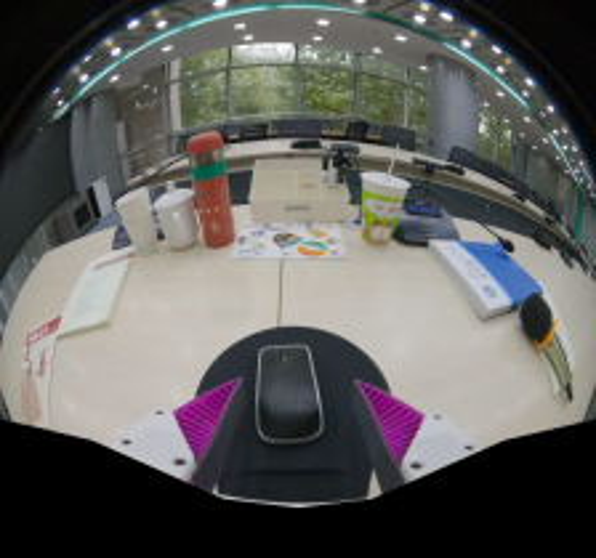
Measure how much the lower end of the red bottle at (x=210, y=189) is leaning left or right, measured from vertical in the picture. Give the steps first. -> Ends: lower (x=221, y=246); upper (x=204, y=133)
Result: Right by 9°.
